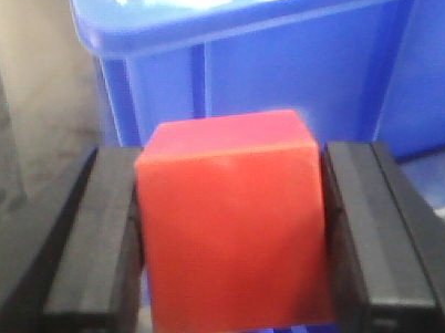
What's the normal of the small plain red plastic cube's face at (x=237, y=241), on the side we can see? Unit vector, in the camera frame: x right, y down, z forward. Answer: (0.05, 0.27, -0.96)
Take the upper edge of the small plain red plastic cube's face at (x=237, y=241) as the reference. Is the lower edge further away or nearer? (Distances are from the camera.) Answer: further away
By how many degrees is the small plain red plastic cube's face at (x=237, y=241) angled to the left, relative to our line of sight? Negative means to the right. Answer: -5
